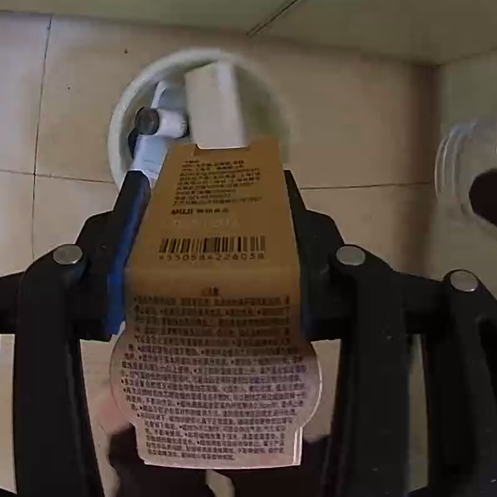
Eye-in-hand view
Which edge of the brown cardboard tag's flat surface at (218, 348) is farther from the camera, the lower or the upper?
lower
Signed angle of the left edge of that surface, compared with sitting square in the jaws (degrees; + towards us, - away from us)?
-6
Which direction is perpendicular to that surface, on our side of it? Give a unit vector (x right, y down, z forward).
(0.00, 0.16, -0.99)
